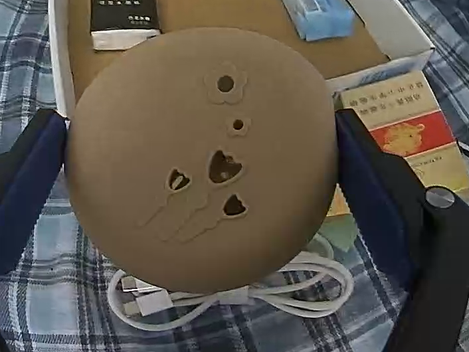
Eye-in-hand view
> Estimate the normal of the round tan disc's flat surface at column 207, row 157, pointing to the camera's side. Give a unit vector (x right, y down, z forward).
(0.04, -0.19, -0.98)
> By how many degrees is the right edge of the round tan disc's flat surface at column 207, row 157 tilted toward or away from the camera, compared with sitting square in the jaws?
4 deg toward.
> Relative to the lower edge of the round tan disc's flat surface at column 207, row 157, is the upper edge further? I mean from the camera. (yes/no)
Yes.
